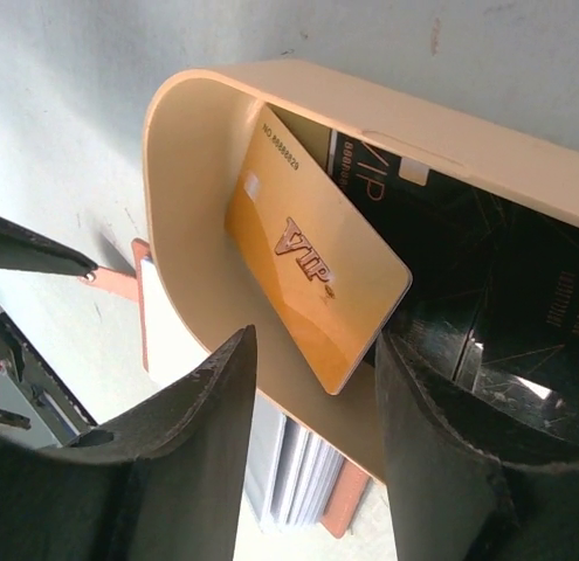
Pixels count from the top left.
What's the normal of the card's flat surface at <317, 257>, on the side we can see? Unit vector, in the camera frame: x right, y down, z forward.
(-0.76, 0.13, -0.64)
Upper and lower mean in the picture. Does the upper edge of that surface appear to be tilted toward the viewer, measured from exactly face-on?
yes
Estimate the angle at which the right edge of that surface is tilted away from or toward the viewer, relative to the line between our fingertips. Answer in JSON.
{"direction": "toward", "degrees": 46}
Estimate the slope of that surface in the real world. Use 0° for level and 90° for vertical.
16 deg
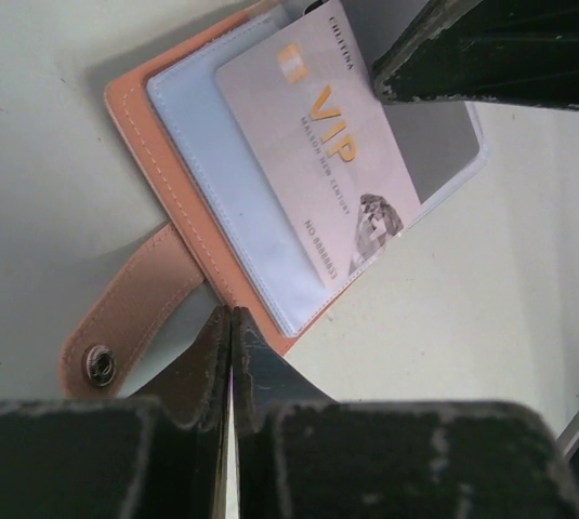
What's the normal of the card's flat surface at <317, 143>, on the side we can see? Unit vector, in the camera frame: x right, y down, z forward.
(0.56, 0.12, -0.82)
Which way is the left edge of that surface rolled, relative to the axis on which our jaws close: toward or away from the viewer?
toward
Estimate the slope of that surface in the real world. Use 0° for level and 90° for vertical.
8 deg
